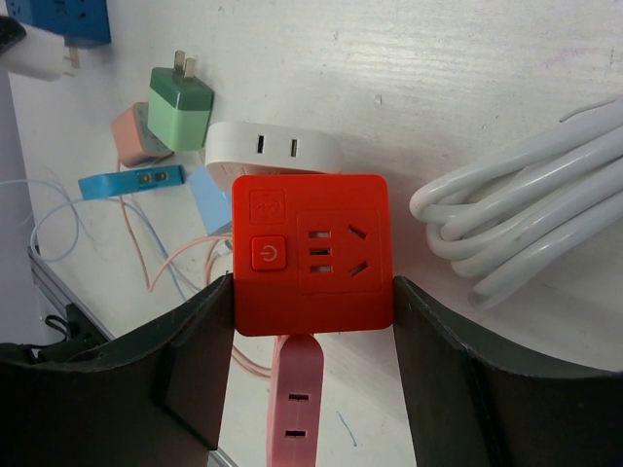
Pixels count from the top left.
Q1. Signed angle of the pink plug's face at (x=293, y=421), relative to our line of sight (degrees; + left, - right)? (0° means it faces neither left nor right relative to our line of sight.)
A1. -1

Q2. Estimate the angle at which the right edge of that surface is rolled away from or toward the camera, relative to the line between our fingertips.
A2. 4 deg away from the camera.

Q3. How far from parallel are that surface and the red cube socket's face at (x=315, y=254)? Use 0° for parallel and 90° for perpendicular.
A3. 8 deg.

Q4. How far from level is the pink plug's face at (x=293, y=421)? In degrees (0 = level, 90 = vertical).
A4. 46 deg.

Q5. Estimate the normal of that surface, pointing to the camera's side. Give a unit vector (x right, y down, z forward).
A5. x=0.05, y=0.05, z=-1.00

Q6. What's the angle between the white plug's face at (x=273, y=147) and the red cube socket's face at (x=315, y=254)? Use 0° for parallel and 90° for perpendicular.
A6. 3 deg.

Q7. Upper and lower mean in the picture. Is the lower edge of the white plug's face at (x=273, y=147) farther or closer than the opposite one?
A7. Closer.

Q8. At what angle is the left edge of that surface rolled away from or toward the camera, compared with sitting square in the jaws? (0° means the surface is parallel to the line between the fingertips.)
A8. 4 deg toward the camera.

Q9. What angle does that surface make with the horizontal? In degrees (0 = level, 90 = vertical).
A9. 49 deg.

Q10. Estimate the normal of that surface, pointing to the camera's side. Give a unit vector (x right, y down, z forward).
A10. x=0.04, y=-0.14, z=-0.99

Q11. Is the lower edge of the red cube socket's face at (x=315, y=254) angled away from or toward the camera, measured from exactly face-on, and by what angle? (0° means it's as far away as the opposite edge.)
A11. 2 deg toward the camera.

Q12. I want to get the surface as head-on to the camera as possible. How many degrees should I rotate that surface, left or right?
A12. Turn it 3 deg left.

